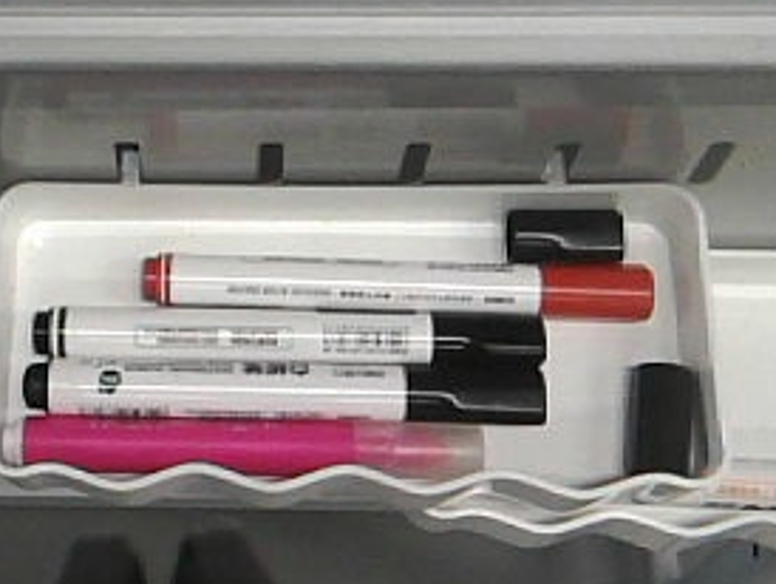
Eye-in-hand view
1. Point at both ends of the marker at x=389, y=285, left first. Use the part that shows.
x=142, y=276 and x=653, y=295
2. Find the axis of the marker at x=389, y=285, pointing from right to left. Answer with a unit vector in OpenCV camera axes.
x=-0.99, y=-0.03, z=-0.12
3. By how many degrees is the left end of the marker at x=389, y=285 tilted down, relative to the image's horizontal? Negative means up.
-2
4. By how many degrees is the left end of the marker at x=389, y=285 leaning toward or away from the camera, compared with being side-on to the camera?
7 deg toward
